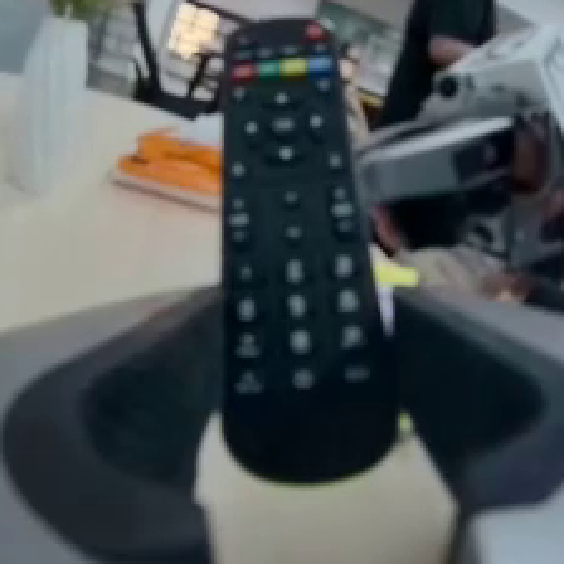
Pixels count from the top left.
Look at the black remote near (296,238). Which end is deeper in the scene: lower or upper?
Upper

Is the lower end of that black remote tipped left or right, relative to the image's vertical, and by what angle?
5° right

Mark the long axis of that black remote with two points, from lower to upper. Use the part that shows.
(317,482) and (280,20)

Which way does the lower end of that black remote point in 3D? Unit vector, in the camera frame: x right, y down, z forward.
(0.06, 0.99, -0.14)

